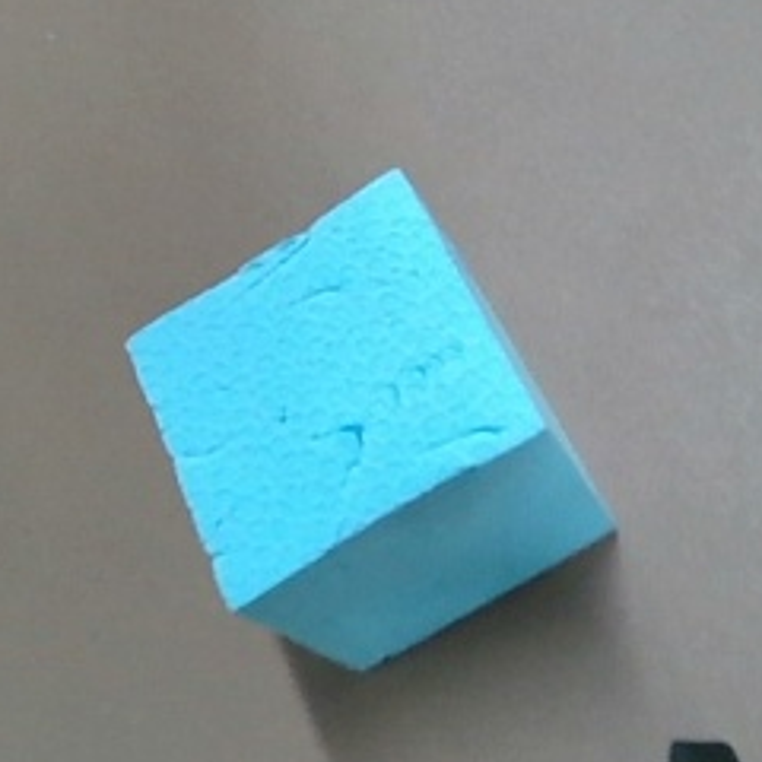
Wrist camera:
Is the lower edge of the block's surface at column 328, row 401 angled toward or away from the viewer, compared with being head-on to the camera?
toward
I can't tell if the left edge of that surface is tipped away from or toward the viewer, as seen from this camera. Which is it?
away
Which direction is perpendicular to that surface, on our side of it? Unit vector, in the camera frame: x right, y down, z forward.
[-0.34, -0.34, -0.88]
